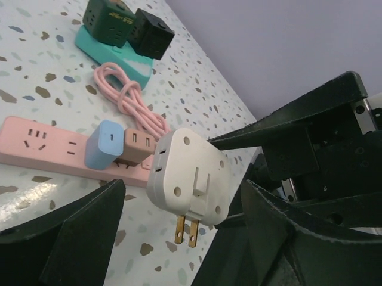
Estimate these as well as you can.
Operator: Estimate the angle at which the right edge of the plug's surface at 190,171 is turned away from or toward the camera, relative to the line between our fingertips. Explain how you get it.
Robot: Normal (right, down, forward): [0.73, -0.26, -0.64]
Line between the fingertips: [1.00, 0.00, 0.00]
Result: away by 46 degrees
